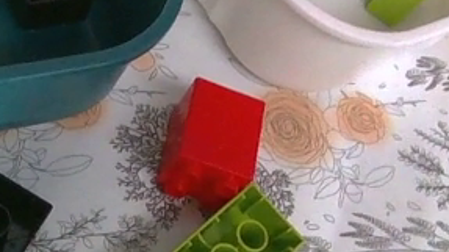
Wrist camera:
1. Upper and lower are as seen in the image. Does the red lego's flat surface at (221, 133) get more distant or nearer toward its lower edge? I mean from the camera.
Nearer.
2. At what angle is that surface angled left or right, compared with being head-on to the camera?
25° right.
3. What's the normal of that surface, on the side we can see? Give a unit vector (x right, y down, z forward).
[0.38, -0.44, -0.81]
